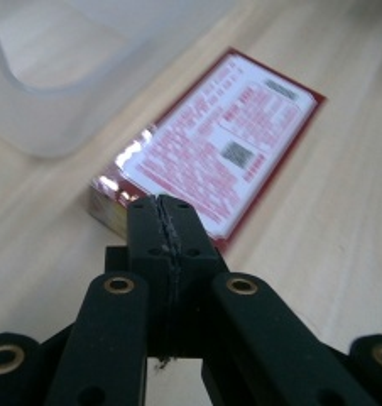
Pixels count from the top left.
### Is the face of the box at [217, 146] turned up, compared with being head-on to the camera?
yes

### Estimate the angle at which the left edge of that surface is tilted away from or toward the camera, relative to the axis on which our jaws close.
5° toward

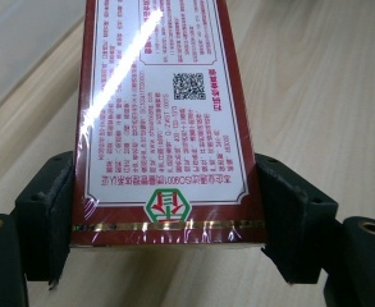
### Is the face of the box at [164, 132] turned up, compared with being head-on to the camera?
yes

